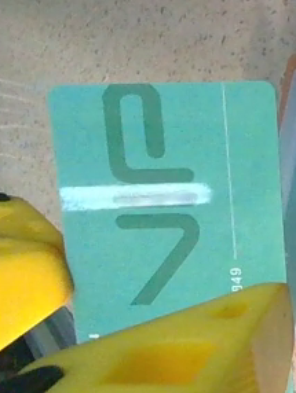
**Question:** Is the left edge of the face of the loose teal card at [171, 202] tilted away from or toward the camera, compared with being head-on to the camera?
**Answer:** Away from the camera.

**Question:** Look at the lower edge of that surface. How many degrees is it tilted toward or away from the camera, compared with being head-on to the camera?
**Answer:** 11 deg away from the camera.

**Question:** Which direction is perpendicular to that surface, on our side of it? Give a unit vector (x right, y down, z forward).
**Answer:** [-0.26, 0.18, -0.95]

